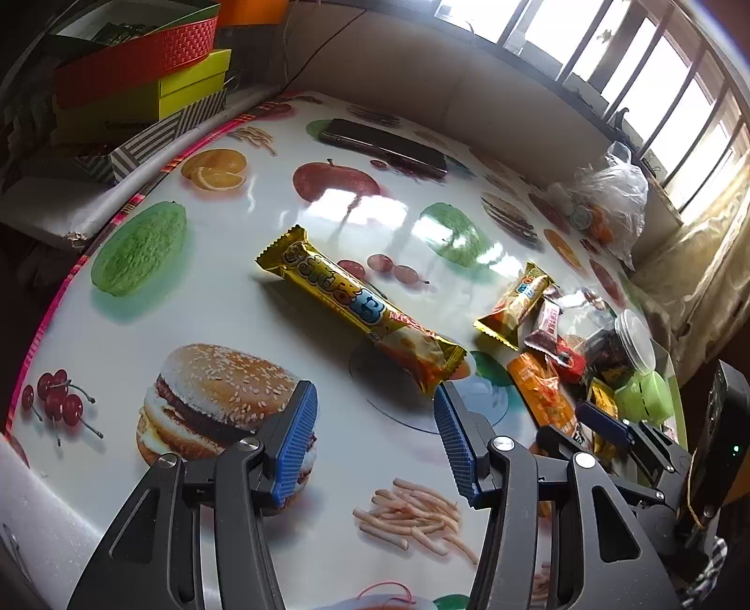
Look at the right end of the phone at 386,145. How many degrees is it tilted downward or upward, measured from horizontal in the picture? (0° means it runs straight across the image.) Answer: 19° downward
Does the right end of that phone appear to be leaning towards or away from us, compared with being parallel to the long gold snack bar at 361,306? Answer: away from us
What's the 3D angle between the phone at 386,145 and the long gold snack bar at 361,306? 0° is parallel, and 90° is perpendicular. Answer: 23°
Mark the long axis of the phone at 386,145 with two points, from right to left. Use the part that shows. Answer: 447,170 and 322,126
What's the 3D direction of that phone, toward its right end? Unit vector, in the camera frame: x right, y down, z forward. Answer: [0.94, 0.32, 0.13]
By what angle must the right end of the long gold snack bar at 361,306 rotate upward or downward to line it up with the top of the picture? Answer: turn it 38° upward
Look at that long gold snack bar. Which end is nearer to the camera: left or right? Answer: the right end
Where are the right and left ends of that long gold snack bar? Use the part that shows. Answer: 450,376 and 272,237
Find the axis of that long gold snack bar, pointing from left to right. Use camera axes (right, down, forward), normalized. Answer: [0.79, 0.61, -0.10]
